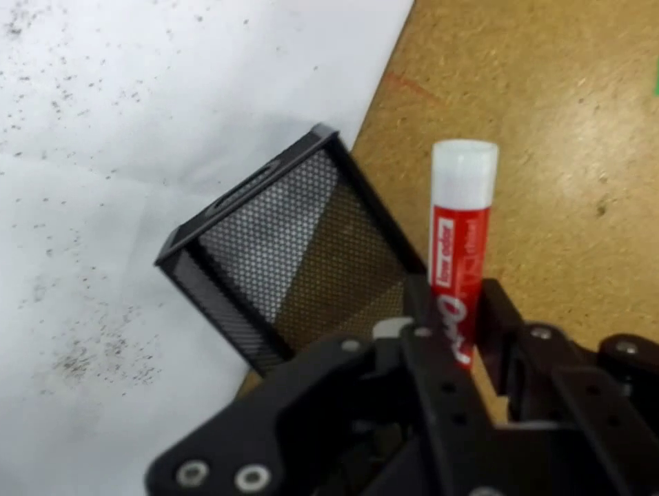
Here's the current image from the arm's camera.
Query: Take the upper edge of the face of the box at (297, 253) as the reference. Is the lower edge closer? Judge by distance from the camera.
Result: No
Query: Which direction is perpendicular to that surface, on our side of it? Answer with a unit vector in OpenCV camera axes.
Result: (0.11, 0.30, -0.95)
